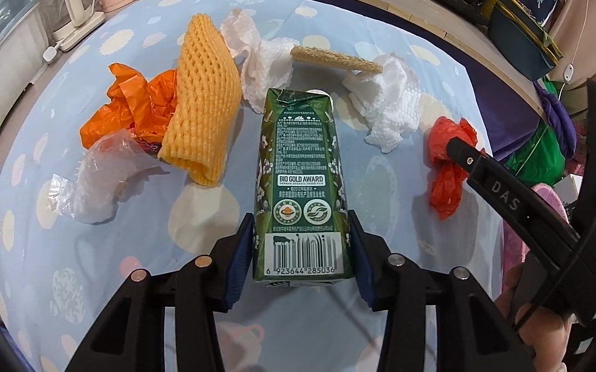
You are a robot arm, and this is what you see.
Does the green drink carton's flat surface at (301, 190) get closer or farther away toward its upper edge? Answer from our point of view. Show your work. Normal (right, down, forward): x=0.07, y=-0.45, z=-0.89
Result: farther away
